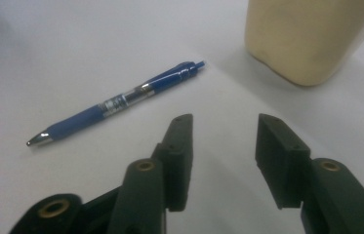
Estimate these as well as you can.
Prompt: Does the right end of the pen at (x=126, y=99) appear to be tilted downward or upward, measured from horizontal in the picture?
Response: up

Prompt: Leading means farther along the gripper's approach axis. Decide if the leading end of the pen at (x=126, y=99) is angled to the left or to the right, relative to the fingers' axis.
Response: right

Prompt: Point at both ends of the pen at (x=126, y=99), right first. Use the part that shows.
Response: (x=203, y=61) and (x=28, y=147)

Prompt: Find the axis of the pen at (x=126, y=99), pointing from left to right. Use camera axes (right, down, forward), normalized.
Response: x=0.85, y=-0.48, z=0.21

